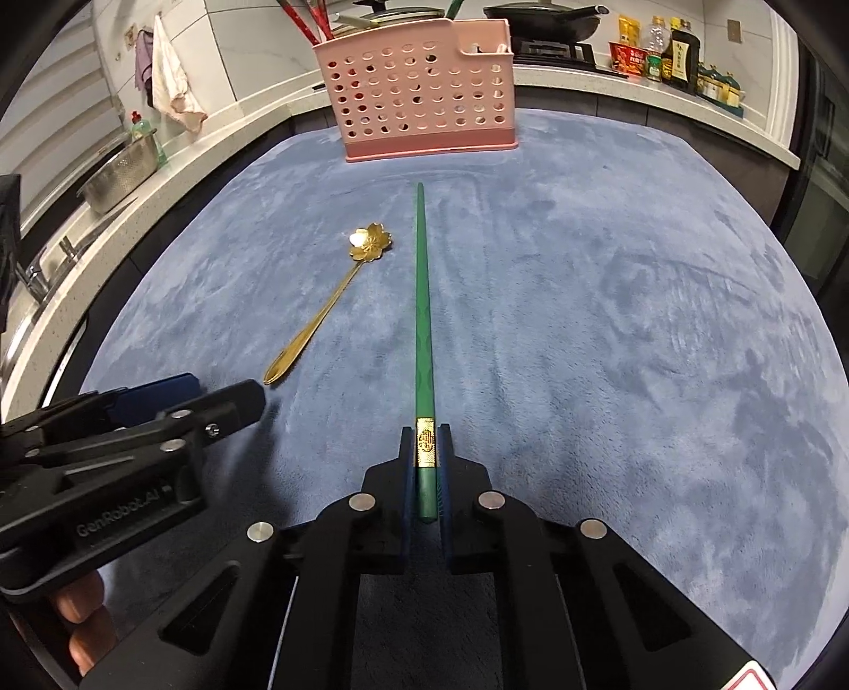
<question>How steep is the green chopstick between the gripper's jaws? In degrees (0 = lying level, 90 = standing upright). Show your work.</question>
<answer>Ends: upper 420,182; lower 428,522
Axis, lower to upper (right, down, forward): [-0.02, -0.79, 0.61]
Up: [-0.15, -0.58, -0.80]
Result: 2°</answer>
